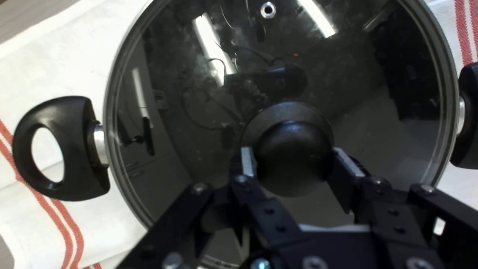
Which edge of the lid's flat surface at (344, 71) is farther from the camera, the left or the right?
right
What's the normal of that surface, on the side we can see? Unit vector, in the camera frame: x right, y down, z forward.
[0.08, 0.28, -0.96]
